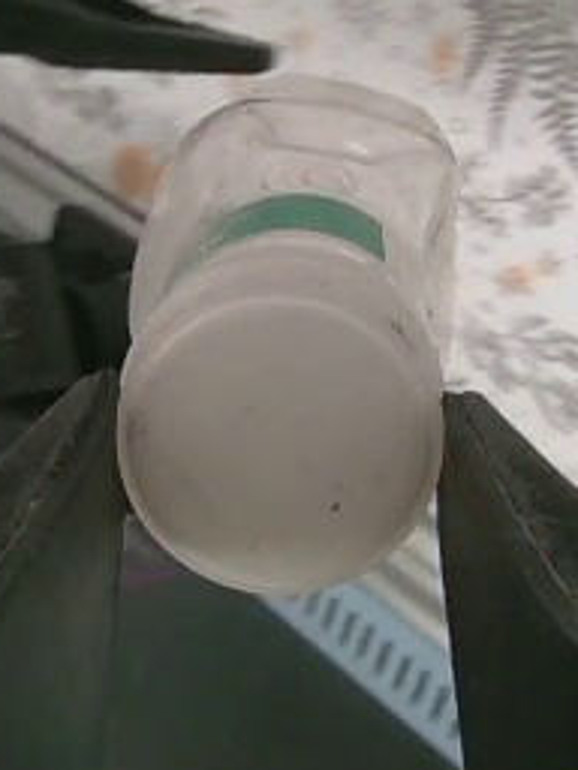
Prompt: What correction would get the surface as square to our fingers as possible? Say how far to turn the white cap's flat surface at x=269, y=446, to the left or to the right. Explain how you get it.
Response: Normal (right, down, forward): [-0.01, 0.33, -0.94]
Fingers: [0.01, -0.83, 0.56]
Result: 0°

